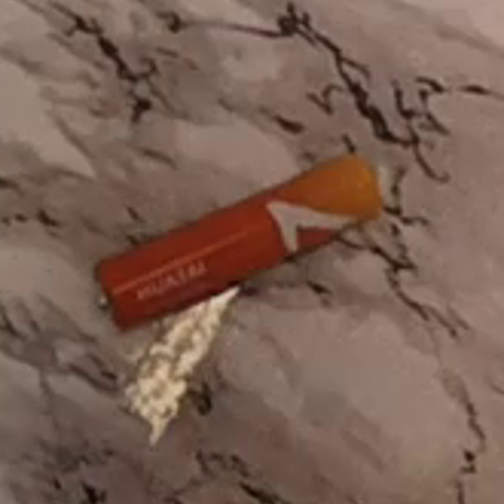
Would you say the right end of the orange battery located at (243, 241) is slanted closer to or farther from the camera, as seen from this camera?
Farther

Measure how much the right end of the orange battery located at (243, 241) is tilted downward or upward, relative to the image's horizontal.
Up by 24°

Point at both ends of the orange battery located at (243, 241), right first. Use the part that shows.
(379, 180) and (106, 300)

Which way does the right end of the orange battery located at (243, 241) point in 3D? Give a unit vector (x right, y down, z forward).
(0.90, -0.39, 0.21)

